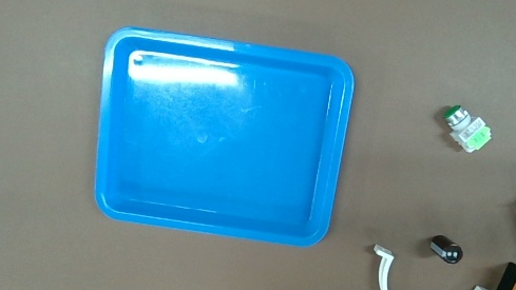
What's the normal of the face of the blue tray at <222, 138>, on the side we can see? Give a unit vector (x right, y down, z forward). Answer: x=-0.03, y=0.10, z=-1.00
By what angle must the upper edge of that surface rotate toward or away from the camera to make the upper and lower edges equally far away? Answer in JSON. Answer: {"turn": "away", "degrees": 5}
